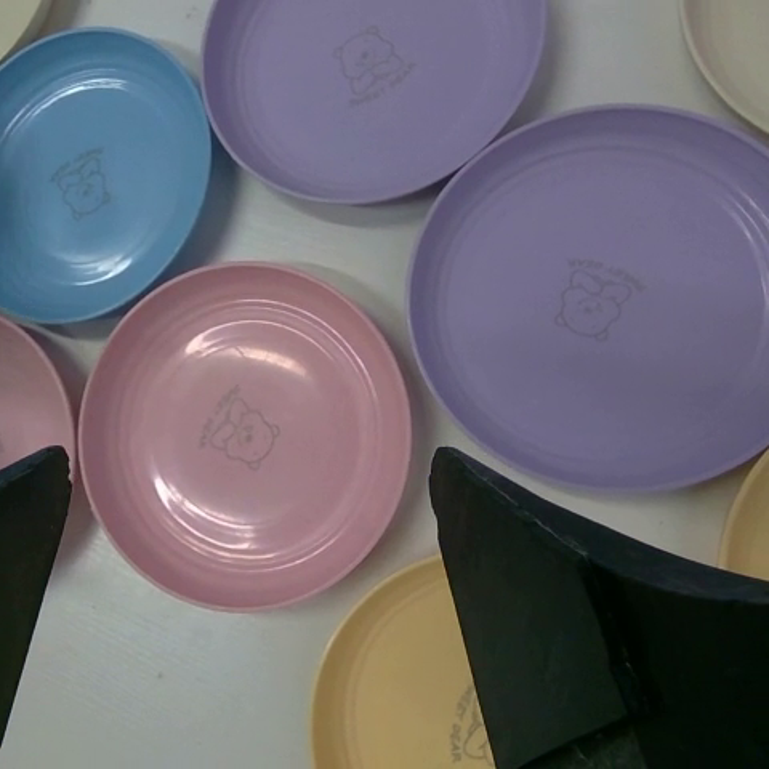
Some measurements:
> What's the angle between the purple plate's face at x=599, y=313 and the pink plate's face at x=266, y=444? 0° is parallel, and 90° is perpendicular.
1 degree
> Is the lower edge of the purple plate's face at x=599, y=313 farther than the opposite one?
no
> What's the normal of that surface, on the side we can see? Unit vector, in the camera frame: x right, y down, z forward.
[-0.08, -0.07, -0.99]
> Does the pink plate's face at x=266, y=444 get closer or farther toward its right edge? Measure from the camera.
closer
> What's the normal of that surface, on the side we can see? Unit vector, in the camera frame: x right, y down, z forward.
[-0.09, -0.09, -0.99]
